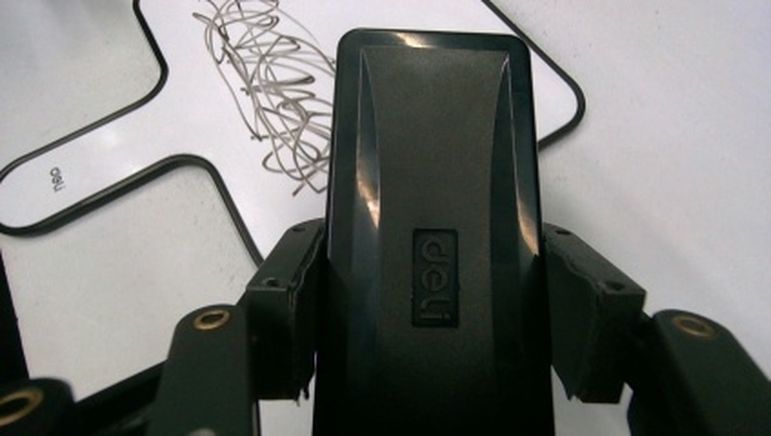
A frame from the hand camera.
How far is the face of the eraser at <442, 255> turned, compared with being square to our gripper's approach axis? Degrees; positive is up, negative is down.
30
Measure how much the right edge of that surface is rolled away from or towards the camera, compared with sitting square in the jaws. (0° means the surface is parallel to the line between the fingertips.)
1 degree away
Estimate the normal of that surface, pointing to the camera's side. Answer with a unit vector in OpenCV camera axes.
[0.02, -0.22, -0.98]
